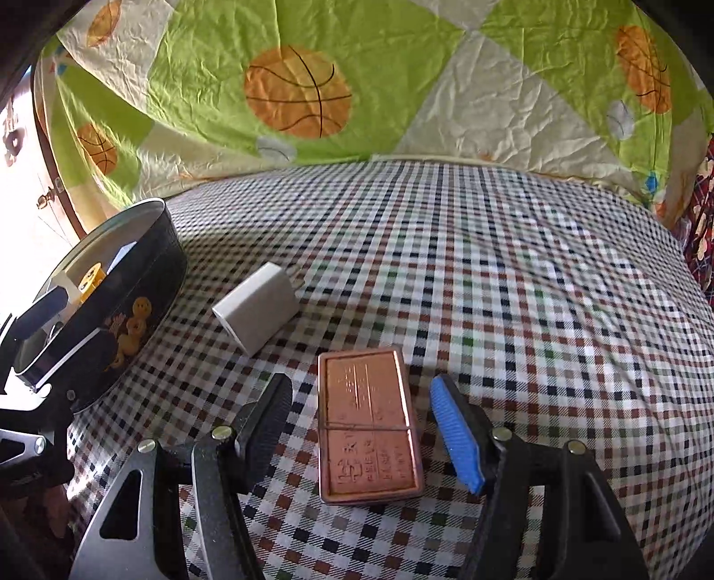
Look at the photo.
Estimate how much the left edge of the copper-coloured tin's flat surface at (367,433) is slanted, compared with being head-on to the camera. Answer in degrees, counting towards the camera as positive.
-3

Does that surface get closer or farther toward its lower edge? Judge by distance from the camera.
closer

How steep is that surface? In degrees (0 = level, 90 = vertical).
2 deg

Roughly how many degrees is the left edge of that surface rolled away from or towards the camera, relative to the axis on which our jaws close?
4 deg away from the camera

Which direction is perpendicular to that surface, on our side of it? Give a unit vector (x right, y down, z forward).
(-0.08, -0.71, -0.70)

